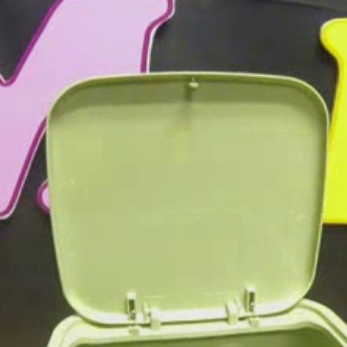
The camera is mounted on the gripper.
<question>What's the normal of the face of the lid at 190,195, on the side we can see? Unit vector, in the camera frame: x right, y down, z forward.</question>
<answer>x=0.13, y=0.14, z=-0.98</answer>
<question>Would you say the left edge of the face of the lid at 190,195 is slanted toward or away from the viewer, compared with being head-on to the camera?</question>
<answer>Toward the viewer.</answer>
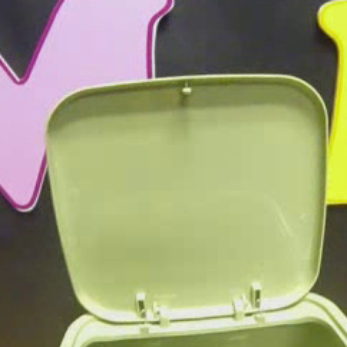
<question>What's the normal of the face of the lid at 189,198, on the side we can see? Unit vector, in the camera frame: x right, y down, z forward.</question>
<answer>x=0.07, y=0.21, z=-0.97</answer>
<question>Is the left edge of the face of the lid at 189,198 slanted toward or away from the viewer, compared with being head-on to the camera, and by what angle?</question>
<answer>Toward the viewer by 6°.</answer>
